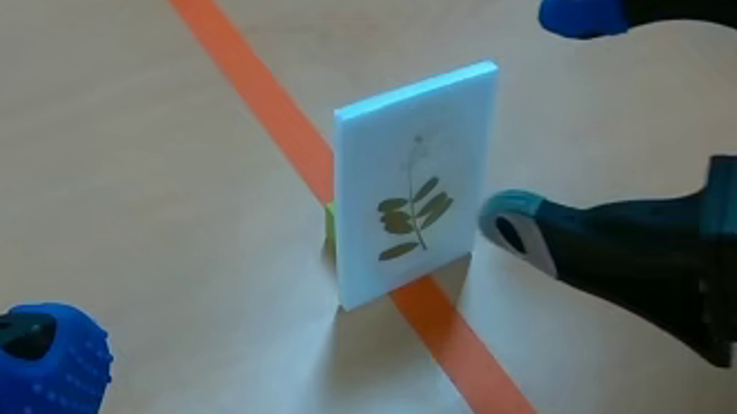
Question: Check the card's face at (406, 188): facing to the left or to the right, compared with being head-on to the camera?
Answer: right

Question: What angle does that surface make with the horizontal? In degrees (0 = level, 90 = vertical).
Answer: 85°

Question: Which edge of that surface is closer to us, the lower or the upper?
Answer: upper

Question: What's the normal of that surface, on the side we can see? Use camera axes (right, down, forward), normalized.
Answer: x=0.50, y=0.62, z=-0.60

